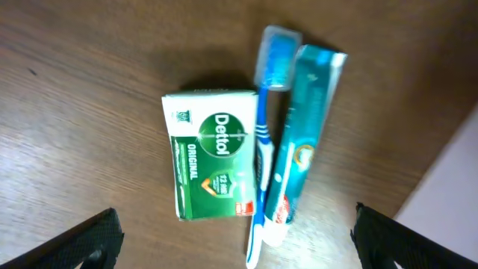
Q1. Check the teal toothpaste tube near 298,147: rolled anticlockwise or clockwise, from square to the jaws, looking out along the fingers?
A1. Clockwise.

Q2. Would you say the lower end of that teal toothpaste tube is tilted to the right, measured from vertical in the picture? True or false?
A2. False.

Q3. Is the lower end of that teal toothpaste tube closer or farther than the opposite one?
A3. Farther.

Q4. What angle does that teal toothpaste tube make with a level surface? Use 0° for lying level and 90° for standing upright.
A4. 2 degrees.

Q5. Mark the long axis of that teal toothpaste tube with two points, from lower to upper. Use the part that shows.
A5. 270,245 and 325,48

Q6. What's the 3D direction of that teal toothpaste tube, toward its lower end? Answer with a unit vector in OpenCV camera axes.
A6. [-0.20, 0.95, 0.25]

